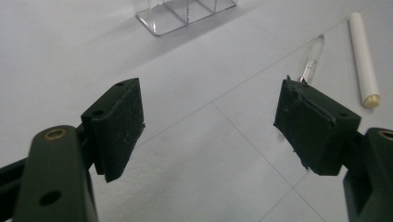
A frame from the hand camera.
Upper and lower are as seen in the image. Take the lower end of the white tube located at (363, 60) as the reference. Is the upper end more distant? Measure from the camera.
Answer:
Yes.
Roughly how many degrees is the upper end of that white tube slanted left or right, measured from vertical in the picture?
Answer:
11° left.
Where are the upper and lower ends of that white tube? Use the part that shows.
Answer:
(354, 12) and (372, 107)
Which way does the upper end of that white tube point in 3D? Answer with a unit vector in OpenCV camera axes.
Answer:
(0.32, -0.78, 0.53)
